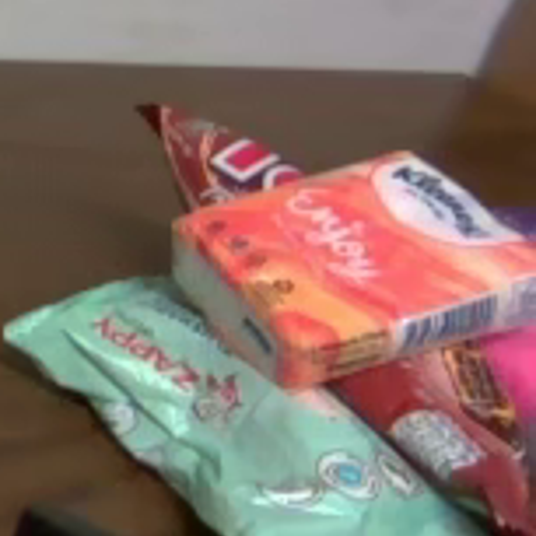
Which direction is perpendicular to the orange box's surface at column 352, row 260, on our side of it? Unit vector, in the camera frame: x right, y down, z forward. x=0.07, y=-0.66, z=-0.75
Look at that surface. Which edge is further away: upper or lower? Upper.
